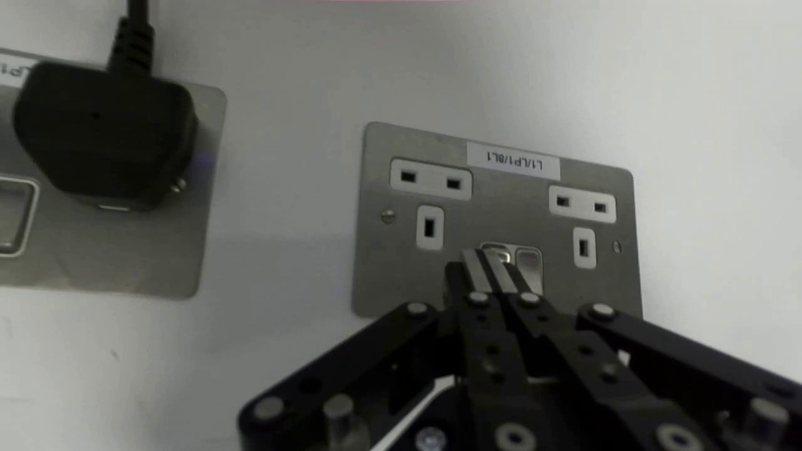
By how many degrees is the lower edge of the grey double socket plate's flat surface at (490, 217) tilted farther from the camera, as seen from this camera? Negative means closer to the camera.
-15

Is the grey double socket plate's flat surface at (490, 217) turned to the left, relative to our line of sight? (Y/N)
N

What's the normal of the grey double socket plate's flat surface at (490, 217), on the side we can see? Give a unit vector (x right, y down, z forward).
[0.28, -0.21, -0.94]

